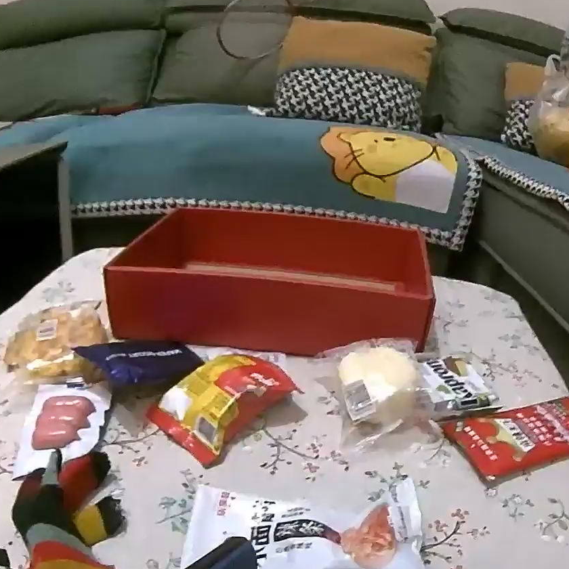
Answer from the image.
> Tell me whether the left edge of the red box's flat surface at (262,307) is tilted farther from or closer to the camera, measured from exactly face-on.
farther
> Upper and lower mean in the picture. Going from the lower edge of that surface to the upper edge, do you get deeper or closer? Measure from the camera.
closer
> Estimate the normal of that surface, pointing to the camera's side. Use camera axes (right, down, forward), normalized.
[-0.15, 0.36, -0.92]
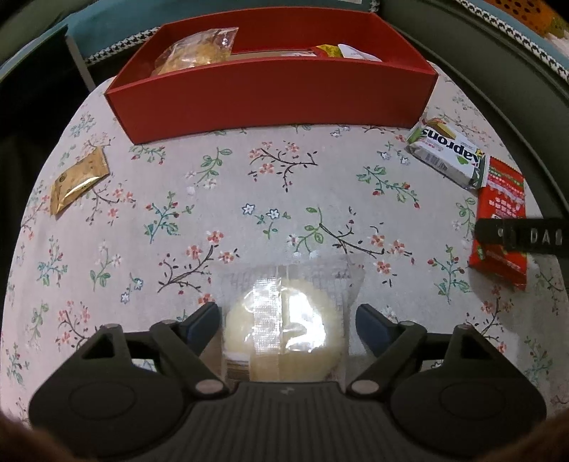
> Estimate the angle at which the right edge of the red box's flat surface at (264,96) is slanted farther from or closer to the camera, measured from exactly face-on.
1° farther
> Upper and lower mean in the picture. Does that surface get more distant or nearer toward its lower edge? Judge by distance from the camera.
more distant
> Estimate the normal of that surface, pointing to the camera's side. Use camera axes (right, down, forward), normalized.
[0.06, 0.88, -0.47]
